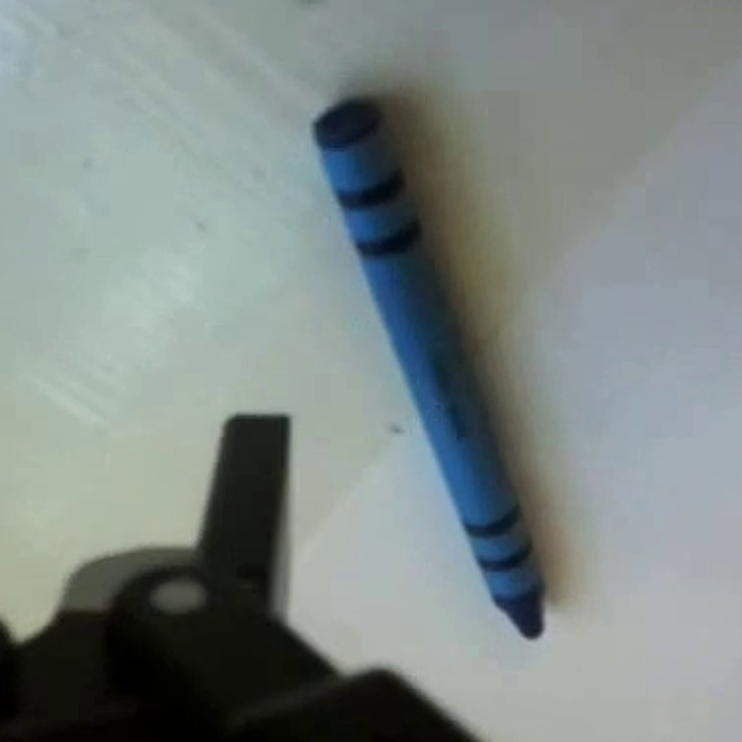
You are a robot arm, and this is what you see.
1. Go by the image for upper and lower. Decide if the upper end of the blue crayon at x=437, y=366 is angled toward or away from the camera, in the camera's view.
Toward the camera
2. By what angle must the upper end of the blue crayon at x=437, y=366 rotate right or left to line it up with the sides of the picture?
Turn it right by 20 degrees
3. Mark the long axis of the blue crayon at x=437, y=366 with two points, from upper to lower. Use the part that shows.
x=338, y=101 and x=538, y=636
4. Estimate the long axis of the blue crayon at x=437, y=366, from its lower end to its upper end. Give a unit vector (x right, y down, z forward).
[-0.30, -0.74, -0.60]
